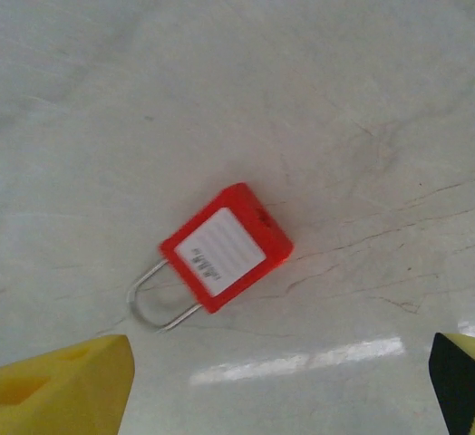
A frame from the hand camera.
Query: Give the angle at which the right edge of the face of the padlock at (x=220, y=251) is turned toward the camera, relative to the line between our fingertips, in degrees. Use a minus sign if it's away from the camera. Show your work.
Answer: Normal (right, down, forward): (-0.32, 0.19, -0.93)
Line between the fingertips: (0.99, -0.01, -0.12)
Result: 12
